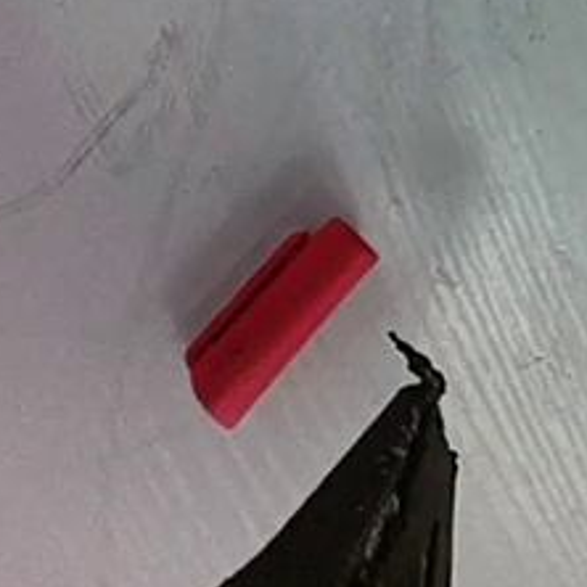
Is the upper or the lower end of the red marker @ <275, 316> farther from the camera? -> lower
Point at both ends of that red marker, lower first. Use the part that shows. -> <195, 401> and <355, 232>
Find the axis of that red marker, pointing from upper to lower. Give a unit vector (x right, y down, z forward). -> x=-0.68, y=0.72, z=0.14
